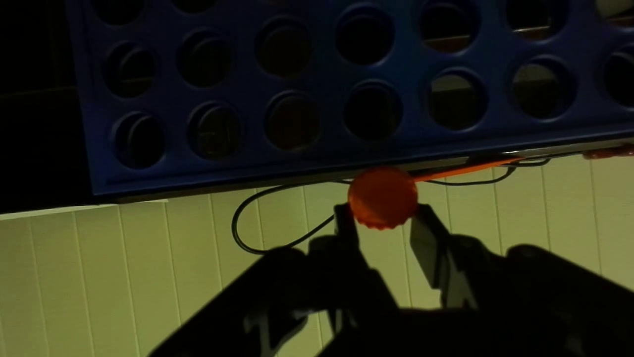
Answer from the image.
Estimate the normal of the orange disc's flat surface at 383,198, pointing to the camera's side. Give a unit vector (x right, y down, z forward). [-0.02, 0.07, -1.00]
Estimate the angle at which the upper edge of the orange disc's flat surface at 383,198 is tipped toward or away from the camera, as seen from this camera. 7 degrees toward
